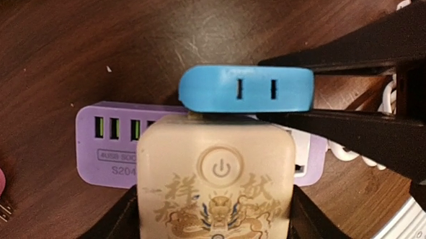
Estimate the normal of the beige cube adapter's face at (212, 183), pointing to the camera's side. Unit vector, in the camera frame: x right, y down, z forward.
[0.11, 0.11, -0.99]
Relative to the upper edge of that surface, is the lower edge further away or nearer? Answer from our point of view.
Further away.
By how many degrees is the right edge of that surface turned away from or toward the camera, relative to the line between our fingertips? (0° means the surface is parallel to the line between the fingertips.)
Away by 6°.
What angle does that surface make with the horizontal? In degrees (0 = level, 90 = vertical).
3°.
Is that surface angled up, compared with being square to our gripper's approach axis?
Yes.
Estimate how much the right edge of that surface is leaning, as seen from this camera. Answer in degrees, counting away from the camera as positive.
7
